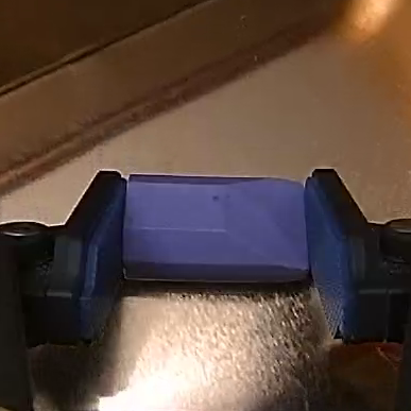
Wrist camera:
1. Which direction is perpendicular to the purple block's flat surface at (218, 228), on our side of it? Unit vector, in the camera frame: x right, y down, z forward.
(0.12, -0.40, -0.91)
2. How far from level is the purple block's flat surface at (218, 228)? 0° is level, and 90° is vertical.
6°.
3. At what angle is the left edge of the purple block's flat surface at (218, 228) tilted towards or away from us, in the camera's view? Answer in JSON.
{"direction": "towards", "degrees": 8}
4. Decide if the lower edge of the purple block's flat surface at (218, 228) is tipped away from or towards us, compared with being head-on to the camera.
Towards.
